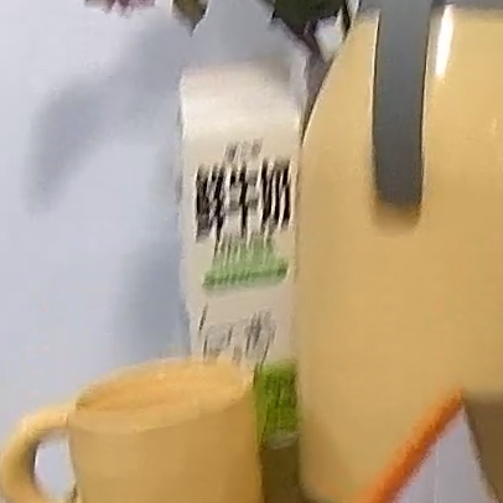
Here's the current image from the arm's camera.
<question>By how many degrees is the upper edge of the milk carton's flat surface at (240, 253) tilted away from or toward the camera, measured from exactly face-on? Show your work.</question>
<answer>Normal (right, down, forward): [0.09, 0.10, -0.99]
Result: Toward by 6°</answer>
